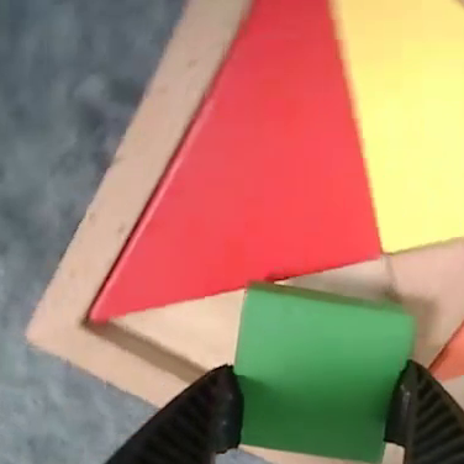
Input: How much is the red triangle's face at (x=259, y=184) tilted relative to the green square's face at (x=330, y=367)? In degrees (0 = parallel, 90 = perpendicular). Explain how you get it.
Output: Normal (right, down, forward): [-0.07, 0.22, -0.97]
Other normal: [-0.06, 0.05, -1.00]
Result: 10 degrees
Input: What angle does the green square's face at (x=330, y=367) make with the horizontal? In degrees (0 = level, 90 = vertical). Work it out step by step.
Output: Normal (right, down, forward): [-0.06, 0.05, -1.00]
Up: [-0.07, 0.25, -0.97]
Result: 11 degrees
